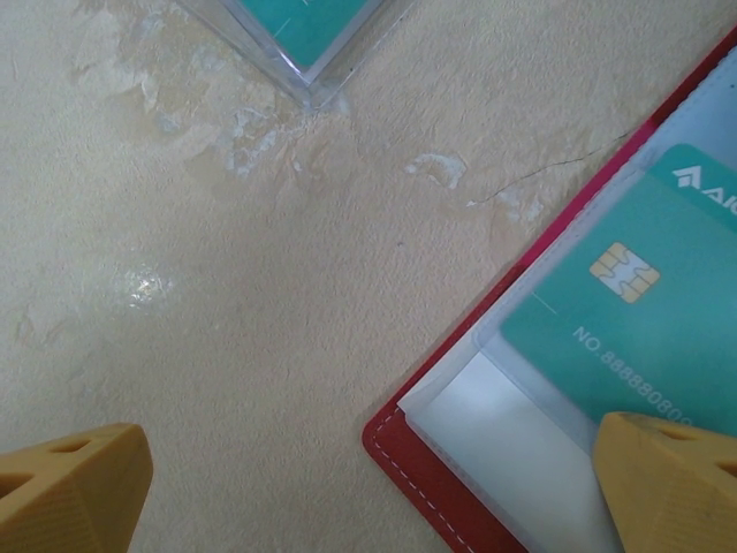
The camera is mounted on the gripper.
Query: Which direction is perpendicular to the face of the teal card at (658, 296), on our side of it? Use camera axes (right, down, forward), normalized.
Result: [-0.39, -0.09, -0.92]
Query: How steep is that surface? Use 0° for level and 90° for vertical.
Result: 8°
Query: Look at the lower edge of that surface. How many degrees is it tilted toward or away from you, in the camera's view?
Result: toward by 3°
